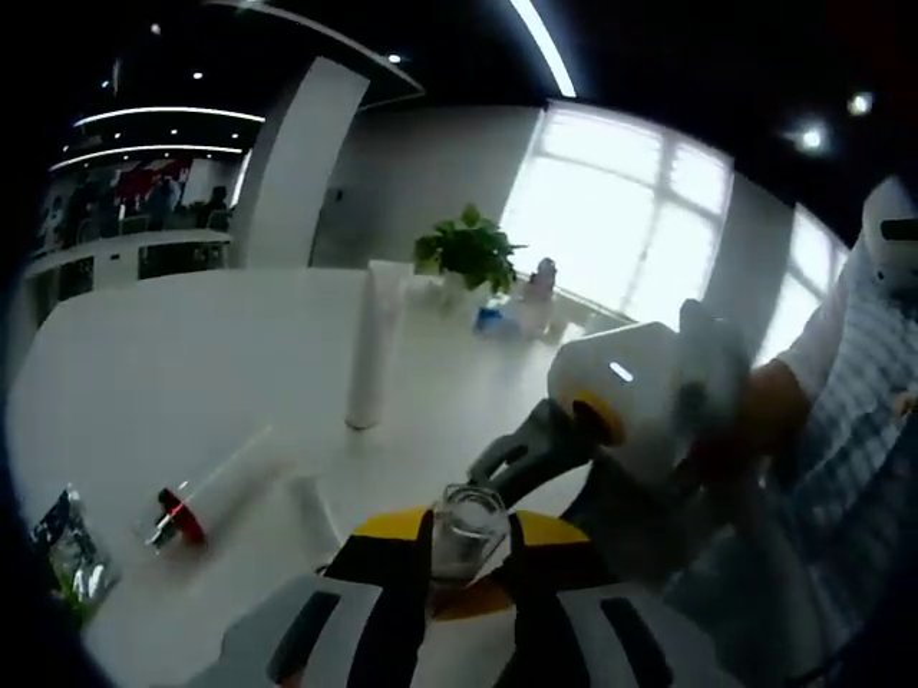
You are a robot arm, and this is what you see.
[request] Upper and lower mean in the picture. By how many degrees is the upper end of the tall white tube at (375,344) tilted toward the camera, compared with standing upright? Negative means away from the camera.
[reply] -6
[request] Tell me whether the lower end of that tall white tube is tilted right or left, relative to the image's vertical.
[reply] left
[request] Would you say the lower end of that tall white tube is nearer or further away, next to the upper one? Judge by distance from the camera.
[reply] further away
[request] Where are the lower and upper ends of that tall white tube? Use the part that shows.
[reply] (361,429) and (395,261)
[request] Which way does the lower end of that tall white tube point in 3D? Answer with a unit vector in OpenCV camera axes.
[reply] (-0.26, 0.94, 0.21)
